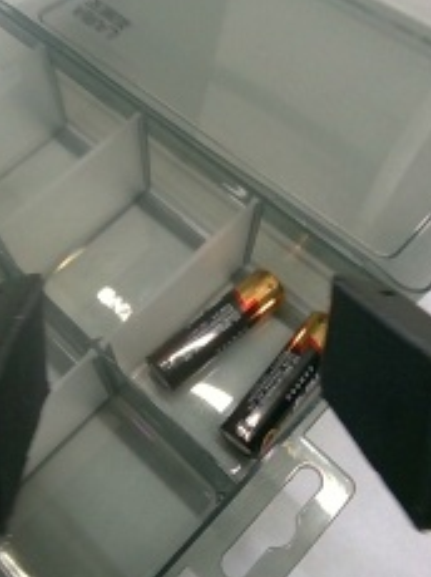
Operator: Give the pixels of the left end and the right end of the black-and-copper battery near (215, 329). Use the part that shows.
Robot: (153, 377) and (278, 280)
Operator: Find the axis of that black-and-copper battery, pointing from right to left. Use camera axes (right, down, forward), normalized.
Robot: (-0.76, 0.58, -0.30)
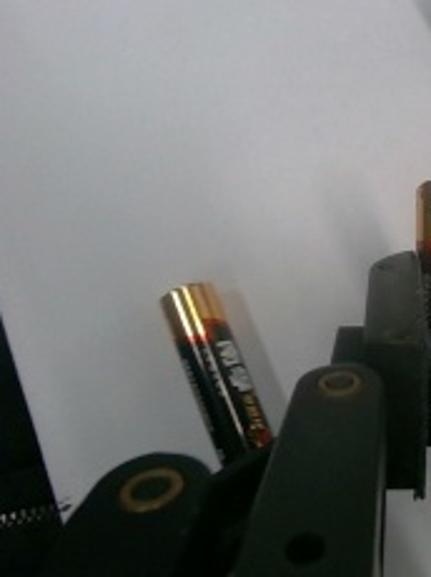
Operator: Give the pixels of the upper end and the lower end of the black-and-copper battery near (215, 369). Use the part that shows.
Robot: (183, 285) and (249, 454)
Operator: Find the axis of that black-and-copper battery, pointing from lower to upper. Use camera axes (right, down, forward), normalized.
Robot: (-0.34, -0.89, 0.31)
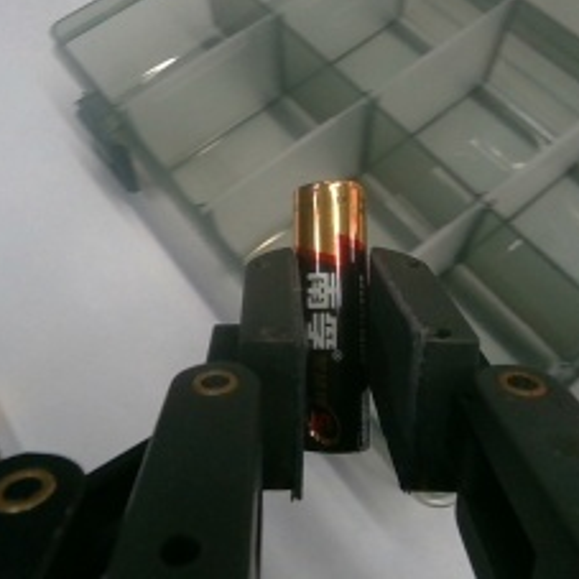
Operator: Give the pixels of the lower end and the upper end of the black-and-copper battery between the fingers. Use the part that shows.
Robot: (338, 450) and (329, 181)
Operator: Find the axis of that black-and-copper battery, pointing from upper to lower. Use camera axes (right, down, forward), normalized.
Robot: (0.03, 1.00, -0.03)
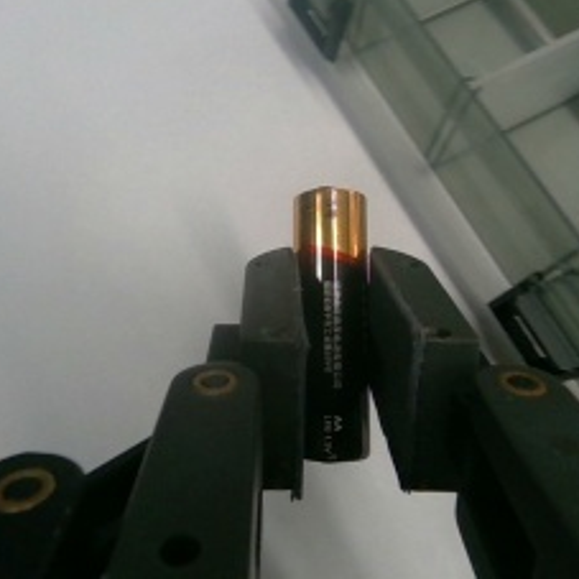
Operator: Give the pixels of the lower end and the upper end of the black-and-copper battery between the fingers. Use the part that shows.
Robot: (337, 460) and (332, 187)
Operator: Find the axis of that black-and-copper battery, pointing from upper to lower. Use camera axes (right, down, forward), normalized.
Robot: (0.00, 0.99, -0.15)
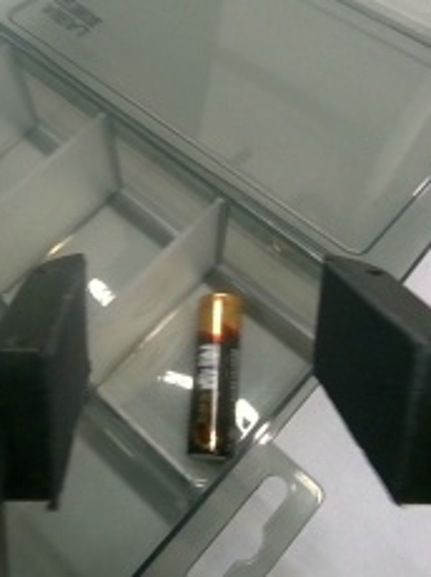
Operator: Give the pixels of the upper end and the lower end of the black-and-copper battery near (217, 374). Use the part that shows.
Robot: (222, 294) and (210, 457)
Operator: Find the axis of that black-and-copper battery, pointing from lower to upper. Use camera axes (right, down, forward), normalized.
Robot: (0.07, -0.90, 0.43)
